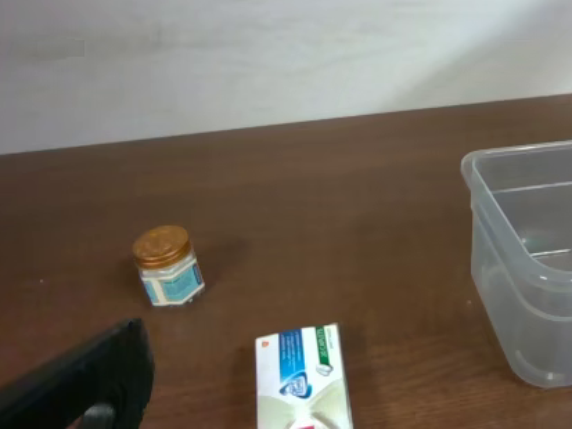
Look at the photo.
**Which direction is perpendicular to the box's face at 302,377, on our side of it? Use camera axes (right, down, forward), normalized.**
x=-0.23, y=-0.69, z=-0.68

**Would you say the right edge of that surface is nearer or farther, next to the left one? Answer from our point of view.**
Nearer

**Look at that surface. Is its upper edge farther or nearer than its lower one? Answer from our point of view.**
Farther

